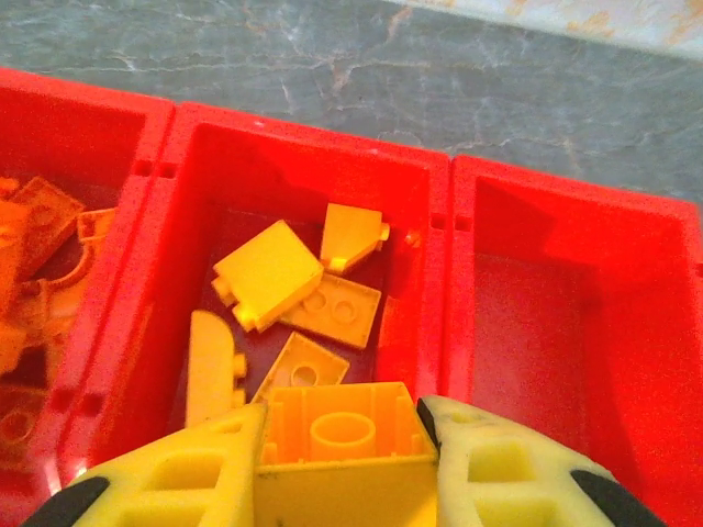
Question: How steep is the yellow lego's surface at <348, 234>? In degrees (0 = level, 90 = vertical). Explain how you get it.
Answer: Normal (right, down, forward): [0.09, -0.29, -0.95]
Up: [0.15, -0.35, -0.92]
Result: 5°

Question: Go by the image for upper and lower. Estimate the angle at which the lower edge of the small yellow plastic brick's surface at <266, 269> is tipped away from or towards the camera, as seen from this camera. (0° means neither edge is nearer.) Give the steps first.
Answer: Normal (right, down, forward): [0.13, -0.32, -0.94]
Result: Towards the camera by 18°

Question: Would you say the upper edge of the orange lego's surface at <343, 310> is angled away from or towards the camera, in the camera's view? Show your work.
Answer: Normal (right, down, forward): [0.17, -0.33, -0.93]
Result: Away from the camera

